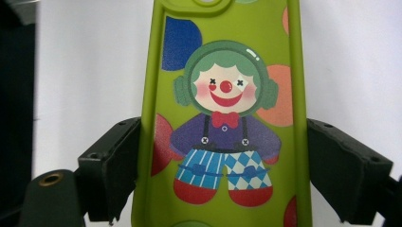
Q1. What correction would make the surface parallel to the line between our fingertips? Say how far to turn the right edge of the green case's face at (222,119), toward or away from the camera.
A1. 0°.

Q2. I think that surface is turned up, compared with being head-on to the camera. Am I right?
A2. Yes.

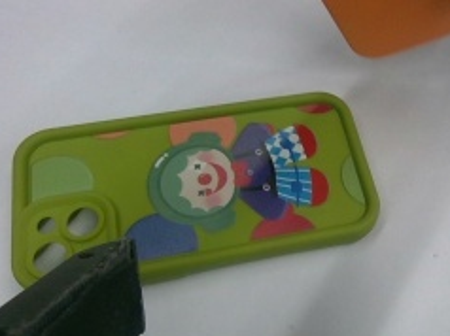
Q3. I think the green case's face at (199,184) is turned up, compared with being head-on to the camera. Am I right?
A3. Yes.

